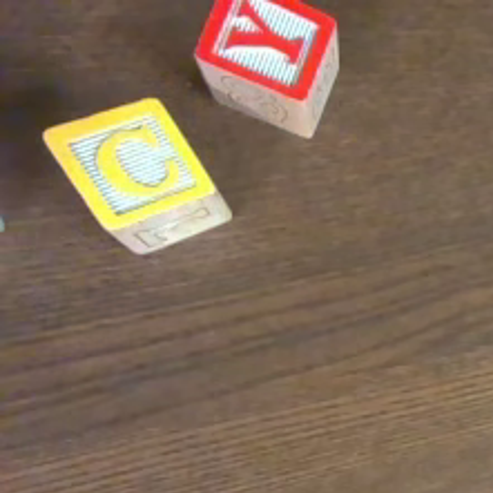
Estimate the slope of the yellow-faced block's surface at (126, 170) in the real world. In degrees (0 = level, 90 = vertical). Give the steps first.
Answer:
Normal (right, down, forward): [-0.12, -0.21, -0.97]
Up: [-0.12, -0.23, -0.97]
Result: 1°
